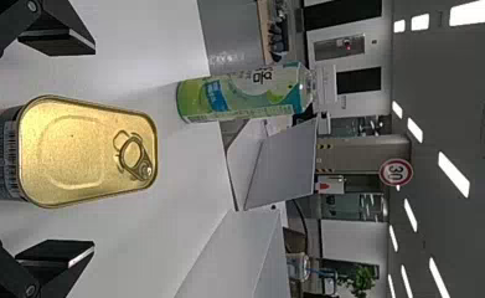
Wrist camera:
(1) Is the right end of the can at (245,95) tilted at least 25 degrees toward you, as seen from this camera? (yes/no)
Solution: No
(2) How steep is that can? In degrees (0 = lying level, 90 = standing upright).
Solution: 89 degrees
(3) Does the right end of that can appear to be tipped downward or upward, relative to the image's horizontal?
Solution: Up
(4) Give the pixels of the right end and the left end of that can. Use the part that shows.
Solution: (316,84) and (177,105)
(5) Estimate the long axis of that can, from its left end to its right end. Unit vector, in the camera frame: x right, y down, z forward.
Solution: x=0.95, y=-0.07, z=-0.30
